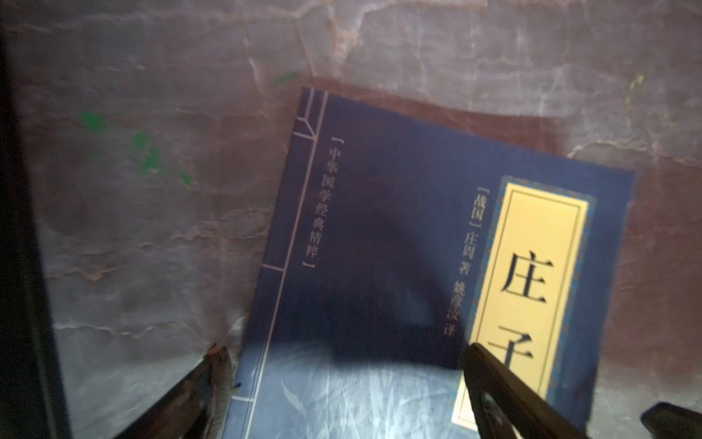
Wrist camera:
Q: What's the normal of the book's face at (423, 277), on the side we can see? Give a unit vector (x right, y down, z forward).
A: [-0.03, -0.02, -1.00]
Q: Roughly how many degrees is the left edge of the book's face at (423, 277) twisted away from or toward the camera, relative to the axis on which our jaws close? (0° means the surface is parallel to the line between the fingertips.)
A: Away by 2 degrees
